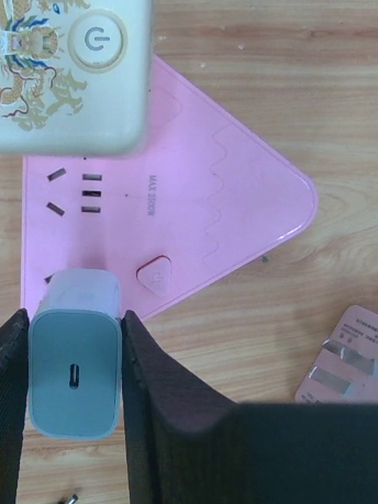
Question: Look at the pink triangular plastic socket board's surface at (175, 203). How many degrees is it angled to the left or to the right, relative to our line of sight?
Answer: 5 degrees right.

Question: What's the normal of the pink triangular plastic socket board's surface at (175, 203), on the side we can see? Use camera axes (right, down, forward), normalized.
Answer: [0.11, 0.17, -0.98]

